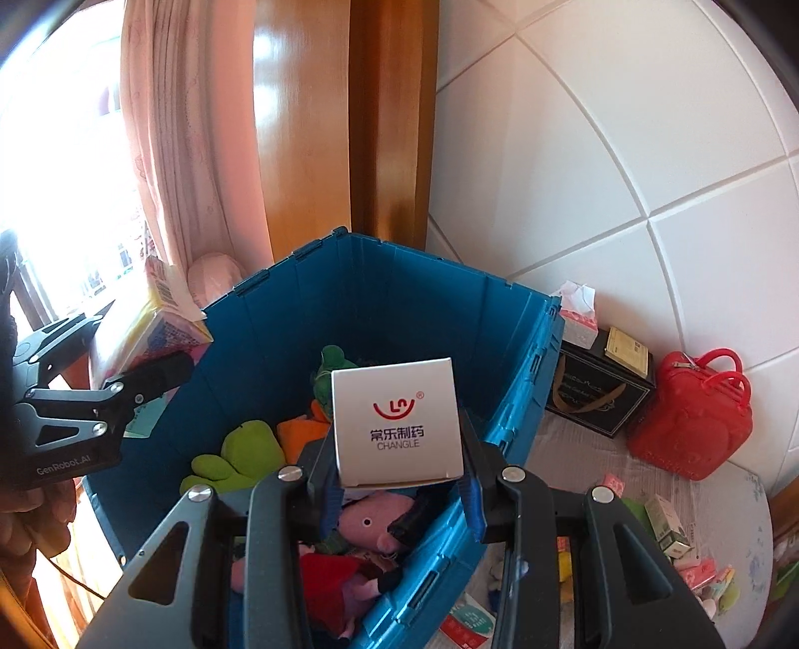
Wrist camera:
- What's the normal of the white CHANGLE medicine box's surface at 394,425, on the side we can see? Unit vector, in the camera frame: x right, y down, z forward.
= (-0.06, -0.37, -0.93)
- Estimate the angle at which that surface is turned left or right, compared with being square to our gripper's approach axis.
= 4 degrees left
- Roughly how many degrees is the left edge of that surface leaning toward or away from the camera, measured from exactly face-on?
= 4 degrees away from the camera
